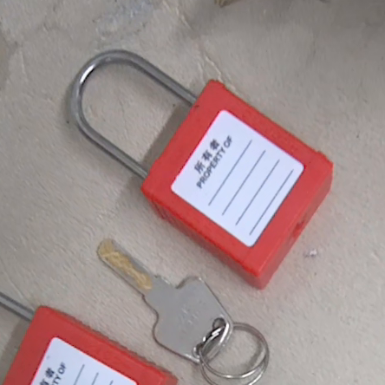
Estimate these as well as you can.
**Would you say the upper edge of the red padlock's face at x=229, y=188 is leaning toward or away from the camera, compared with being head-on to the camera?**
Away.

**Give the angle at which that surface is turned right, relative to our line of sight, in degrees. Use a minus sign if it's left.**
-8

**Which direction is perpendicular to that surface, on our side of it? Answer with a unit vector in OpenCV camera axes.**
(-0.18, -0.35, -0.92)

